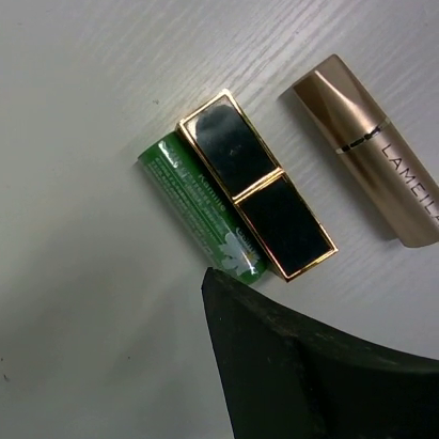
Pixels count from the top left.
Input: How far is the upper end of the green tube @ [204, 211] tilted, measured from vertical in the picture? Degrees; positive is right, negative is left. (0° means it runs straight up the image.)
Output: -35
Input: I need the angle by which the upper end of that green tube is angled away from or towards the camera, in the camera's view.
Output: 7° towards
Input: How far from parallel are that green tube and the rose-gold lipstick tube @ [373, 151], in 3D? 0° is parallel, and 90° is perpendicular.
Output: 1°
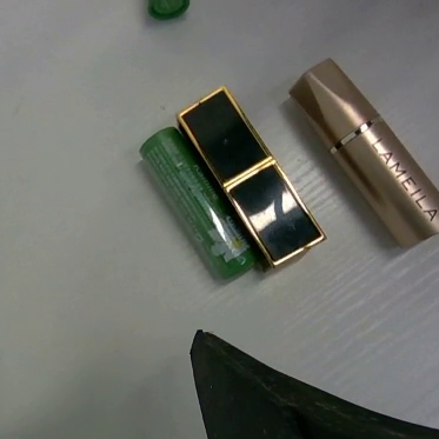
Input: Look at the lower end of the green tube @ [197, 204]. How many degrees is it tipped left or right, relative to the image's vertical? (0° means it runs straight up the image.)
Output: 32° right
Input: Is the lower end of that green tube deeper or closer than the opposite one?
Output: closer
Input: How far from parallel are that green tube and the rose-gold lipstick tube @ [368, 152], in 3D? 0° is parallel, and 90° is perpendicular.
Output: 1°
